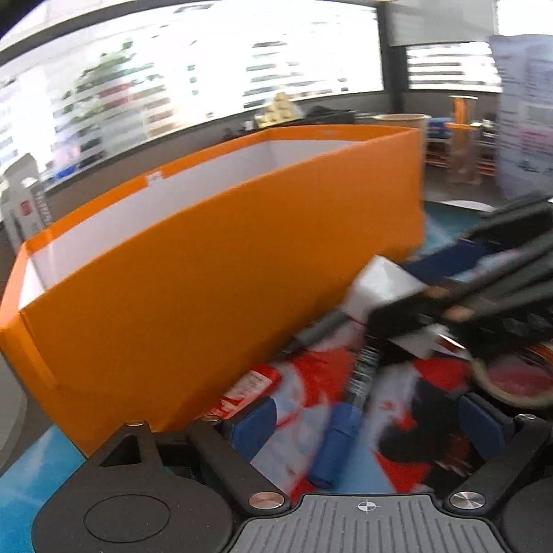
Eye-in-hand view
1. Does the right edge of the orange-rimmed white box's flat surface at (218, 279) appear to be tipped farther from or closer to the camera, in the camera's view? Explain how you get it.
Normal (right, down, forward): [0.58, 0.26, -0.77]
Result: Farther from the camera.
